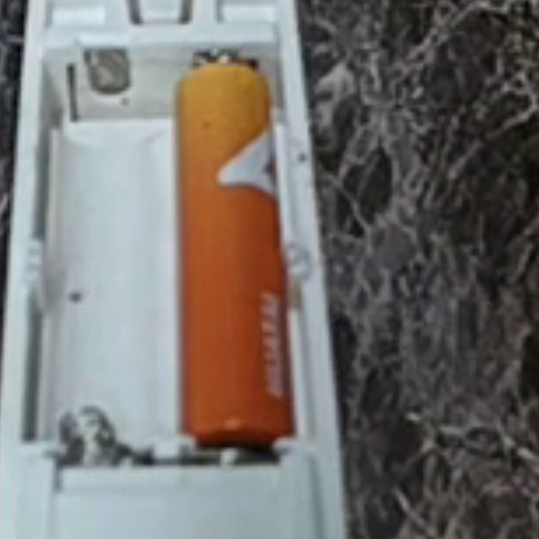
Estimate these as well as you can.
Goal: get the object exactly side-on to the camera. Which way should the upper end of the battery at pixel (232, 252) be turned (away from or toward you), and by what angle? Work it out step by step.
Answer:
Ends: upper (224, 56); lower (238, 447)
Axis, lower to upper (right, down, forward): [-0.04, -0.83, 0.56]
Result: Turn it 36° toward me.
